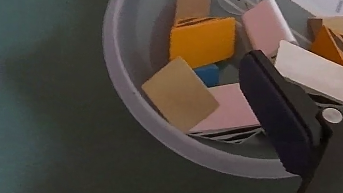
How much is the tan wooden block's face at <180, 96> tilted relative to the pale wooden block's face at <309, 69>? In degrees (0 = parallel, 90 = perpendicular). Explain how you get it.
Normal (right, down, forward): (0.02, 0.03, -1.00)
Other normal: (0.19, -0.41, -0.89)
Result: 28°
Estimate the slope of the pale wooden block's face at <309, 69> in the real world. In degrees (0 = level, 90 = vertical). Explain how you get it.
Normal (right, down, forward): (0.19, -0.41, -0.89)
Up: (0.03, -0.47, -0.88)
Result: 10°
